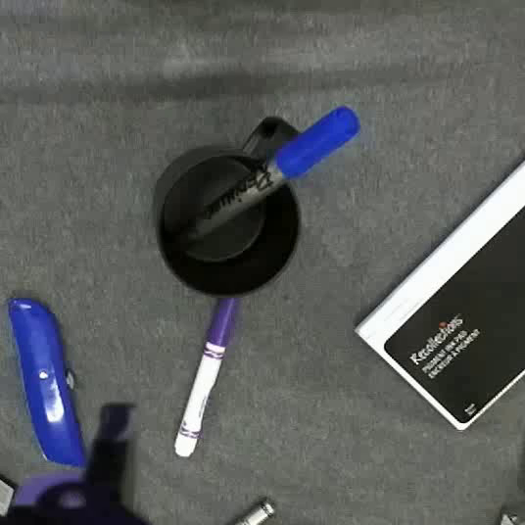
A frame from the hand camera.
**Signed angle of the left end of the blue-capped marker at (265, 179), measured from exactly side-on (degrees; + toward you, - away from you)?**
-45

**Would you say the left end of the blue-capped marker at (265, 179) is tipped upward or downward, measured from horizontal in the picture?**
downward

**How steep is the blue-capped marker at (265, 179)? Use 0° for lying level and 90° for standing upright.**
47 deg

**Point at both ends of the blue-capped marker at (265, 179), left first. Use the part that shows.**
(180, 241) and (355, 114)

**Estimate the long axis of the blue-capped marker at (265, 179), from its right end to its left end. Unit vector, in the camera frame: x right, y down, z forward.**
(-0.60, 0.33, 0.73)

